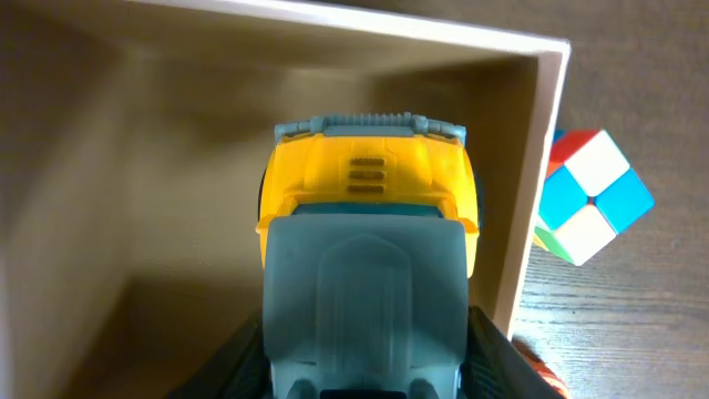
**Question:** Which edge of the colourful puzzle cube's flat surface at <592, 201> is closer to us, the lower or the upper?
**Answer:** upper

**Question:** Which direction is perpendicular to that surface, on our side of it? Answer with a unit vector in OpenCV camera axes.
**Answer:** x=0.07, y=0.20, z=-0.98

